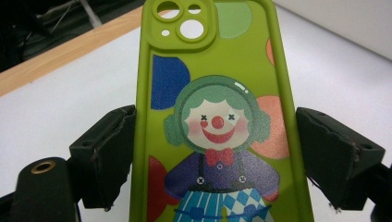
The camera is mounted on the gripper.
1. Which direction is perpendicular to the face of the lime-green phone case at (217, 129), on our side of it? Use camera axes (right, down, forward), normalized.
[0.00, -0.28, -0.96]
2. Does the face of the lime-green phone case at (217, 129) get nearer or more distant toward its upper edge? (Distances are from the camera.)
more distant
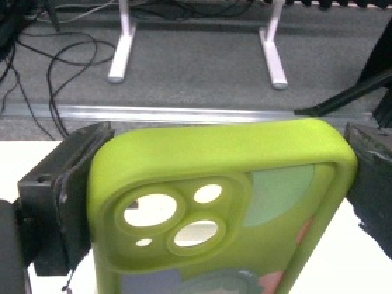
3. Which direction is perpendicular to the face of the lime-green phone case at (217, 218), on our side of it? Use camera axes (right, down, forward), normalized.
[0.24, 0.59, -0.77]
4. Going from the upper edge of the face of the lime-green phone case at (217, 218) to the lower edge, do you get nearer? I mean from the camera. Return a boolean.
false
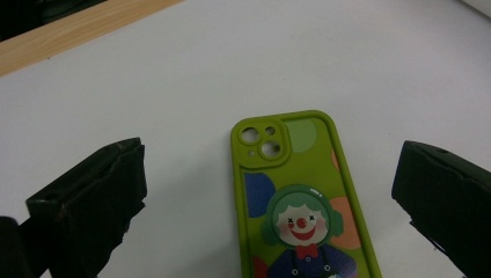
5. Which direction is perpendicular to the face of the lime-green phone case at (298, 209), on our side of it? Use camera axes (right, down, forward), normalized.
[-0.09, -0.46, -0.89]
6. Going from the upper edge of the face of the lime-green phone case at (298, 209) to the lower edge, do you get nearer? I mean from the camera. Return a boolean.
true
